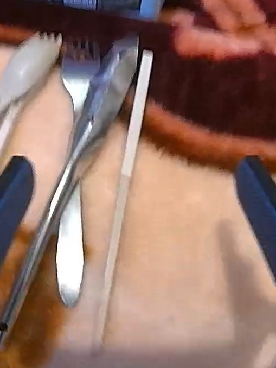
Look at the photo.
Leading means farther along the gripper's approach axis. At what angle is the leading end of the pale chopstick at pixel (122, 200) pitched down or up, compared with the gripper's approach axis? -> 34 degrees up
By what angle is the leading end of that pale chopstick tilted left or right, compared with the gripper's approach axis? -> 10 degrees right
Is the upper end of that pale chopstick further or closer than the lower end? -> further
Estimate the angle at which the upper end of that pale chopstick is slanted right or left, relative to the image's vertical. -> 10 degrees right
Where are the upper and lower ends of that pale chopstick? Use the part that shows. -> (147, 50) and (95, 346)
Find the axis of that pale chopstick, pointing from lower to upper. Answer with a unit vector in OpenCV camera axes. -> [0.14, -0.91, 0.38]
